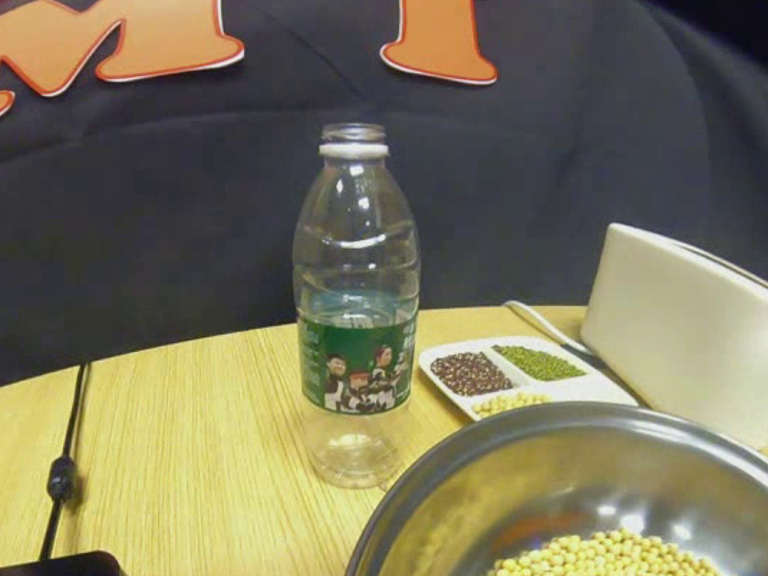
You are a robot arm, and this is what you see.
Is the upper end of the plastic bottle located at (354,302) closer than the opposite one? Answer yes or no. yes
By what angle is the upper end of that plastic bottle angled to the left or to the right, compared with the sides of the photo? 0 degrees
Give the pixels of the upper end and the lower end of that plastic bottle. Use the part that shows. (351,124) and (351,486)
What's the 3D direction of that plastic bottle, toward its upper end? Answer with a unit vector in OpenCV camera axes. x=0.03, y=-0.99, z=-0.16
